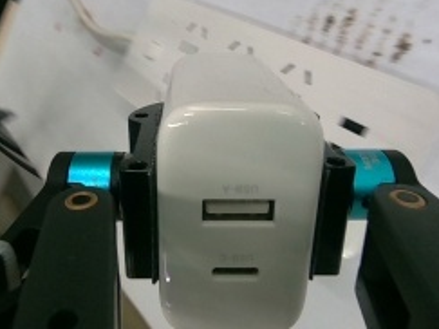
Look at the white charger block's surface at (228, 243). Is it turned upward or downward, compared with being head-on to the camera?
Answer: down
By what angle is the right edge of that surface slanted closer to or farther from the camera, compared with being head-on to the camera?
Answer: farther by 6 deg
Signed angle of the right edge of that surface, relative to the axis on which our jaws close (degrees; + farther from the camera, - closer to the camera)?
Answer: -2
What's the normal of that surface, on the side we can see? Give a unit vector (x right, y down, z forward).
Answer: x=0.07, y=0.41, z=-0.91
